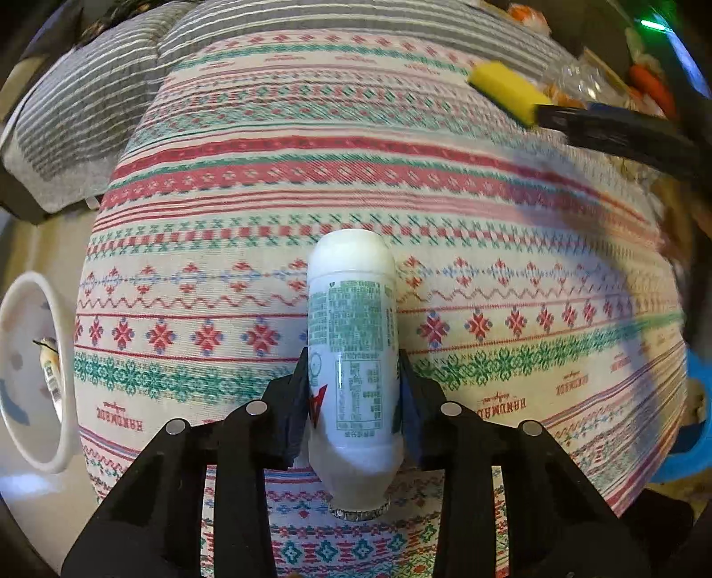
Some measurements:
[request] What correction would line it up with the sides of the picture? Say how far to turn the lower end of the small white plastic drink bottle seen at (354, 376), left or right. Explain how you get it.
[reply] Ends: lower (356, 520); upper (353, 228)
Result: Turn it 1 degree left
